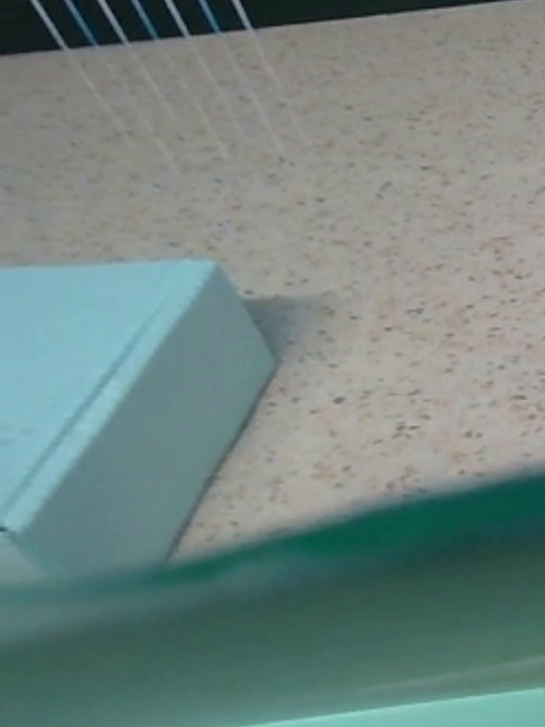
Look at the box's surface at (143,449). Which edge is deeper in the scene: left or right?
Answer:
The right edge.
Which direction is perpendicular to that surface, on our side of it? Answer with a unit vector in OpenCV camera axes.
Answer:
x=0.84, y=-0.01, z=-0.54
